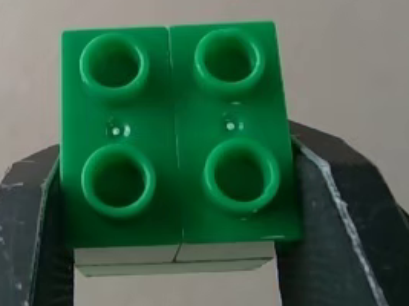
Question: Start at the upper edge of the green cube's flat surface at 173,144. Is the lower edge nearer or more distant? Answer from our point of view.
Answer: nearer

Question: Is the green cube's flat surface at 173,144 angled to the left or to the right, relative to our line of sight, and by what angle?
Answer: to the right by 2 degrees

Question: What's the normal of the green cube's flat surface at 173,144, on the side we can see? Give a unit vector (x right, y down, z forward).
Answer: [0.08, -0.25, -0.97]

